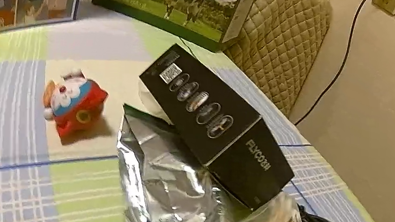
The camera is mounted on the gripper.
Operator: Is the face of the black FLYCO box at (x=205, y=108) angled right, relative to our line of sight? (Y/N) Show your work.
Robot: Normal (right, down, forward): (-0.40, -0.56, -0.73)
Result: N
